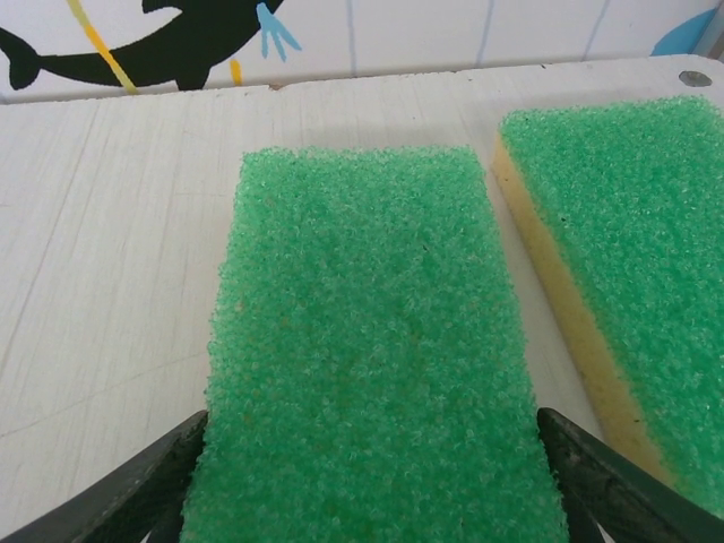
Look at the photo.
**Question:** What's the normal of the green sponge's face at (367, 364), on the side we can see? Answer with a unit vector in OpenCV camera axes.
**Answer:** (0.02, -0.57, -0.82)

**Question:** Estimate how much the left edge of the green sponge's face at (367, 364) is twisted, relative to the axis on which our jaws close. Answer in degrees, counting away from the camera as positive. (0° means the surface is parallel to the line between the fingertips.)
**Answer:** -3

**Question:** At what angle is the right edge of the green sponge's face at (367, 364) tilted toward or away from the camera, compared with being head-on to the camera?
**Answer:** Away by 2 degrees.

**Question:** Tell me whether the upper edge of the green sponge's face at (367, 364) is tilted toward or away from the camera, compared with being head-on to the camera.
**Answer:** Away.

